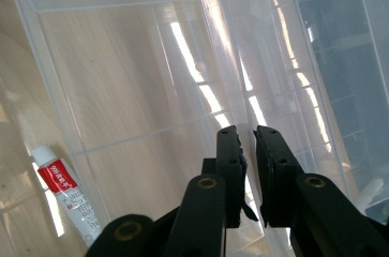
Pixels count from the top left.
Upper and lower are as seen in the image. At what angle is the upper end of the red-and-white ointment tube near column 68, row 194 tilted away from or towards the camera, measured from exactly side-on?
Towards by 7°.
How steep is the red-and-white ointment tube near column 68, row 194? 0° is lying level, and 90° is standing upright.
3°.
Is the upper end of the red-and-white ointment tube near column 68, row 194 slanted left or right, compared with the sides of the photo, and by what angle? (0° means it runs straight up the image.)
Left by 33°.
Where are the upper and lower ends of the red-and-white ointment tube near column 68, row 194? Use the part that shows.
column 38, row 147 and column 98, row 239
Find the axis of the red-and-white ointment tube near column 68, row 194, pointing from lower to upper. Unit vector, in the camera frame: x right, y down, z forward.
x=-0.44, y=-0.89, z=-0.12
